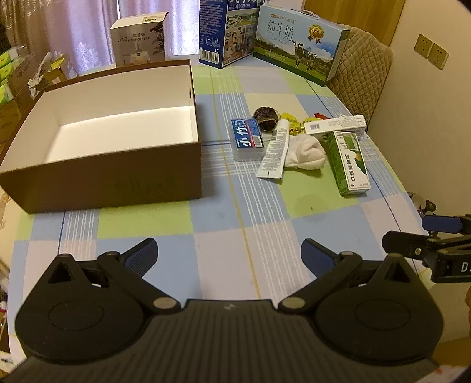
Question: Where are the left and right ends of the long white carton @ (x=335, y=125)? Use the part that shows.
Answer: (x=304, y=129) and (x=366, y=122)

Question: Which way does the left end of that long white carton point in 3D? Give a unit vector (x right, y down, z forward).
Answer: x=-0.96, y=0.12, z=0.27

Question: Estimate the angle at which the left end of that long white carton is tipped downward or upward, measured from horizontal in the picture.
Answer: down by 6°

